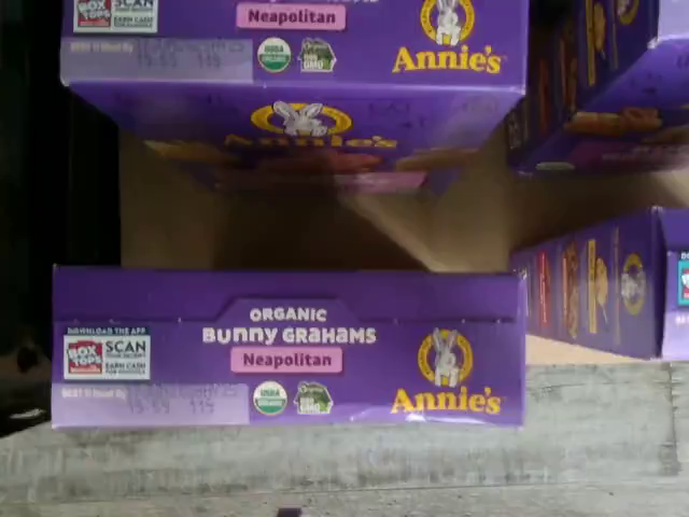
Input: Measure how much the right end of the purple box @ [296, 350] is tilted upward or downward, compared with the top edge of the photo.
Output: 1° downward
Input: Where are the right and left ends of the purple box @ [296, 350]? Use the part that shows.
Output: [527, 356] and [49, 344]
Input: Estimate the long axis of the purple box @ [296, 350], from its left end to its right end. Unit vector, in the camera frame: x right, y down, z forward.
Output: x=1.00, y=0.02, z=-0.03
